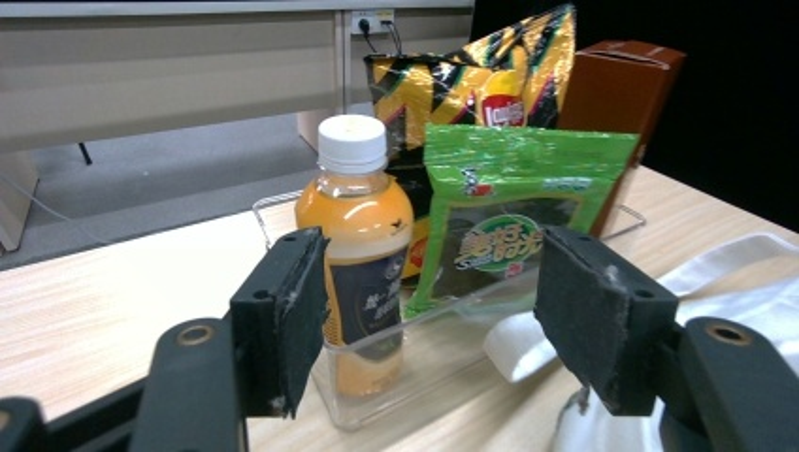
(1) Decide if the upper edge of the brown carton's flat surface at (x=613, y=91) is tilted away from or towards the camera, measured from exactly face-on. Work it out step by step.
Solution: Normal (right, down, forward): (-0.60, 0.45, -0.66)
Result: Towards the camera.
